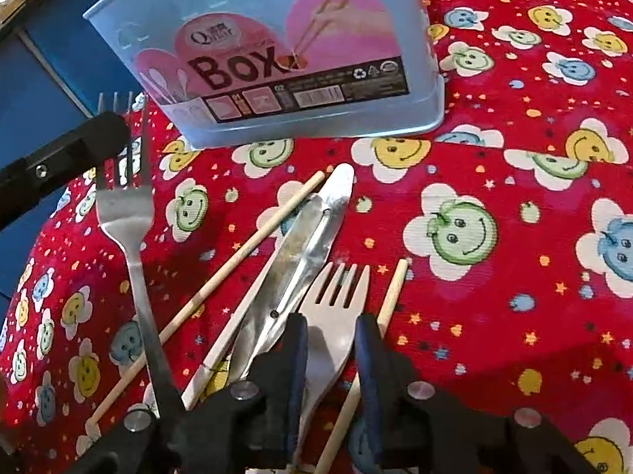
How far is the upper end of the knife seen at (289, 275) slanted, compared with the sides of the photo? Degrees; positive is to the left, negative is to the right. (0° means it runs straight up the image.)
-29
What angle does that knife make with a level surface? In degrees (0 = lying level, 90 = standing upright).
1°.
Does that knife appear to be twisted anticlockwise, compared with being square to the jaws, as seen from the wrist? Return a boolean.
False
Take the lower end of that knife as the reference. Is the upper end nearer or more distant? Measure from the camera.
More distant.
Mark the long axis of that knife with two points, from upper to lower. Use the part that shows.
(351, 165) and (230, 384)
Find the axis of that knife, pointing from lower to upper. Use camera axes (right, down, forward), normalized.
[0.46, -0.83, 0.32]
